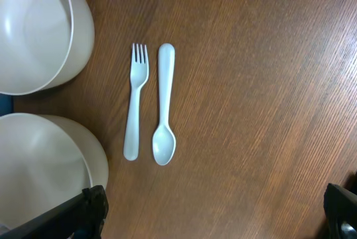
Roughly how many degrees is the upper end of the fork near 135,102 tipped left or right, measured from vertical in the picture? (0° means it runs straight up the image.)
right by 6 degrees
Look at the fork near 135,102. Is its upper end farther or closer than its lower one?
closer
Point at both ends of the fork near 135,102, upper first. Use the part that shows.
141,44 and 129,160
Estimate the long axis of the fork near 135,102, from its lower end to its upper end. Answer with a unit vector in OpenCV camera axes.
(0.13, -0.98, -0.18)
